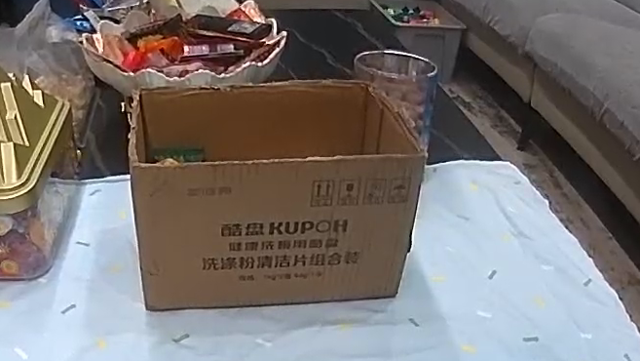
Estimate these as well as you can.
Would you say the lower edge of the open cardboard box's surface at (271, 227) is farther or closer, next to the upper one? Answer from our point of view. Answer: Farther
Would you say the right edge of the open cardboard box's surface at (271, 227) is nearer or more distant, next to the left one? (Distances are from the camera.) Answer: More distant
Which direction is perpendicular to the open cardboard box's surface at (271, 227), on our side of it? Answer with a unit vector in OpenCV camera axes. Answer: x=0.20, y=0.54, z=-0.82
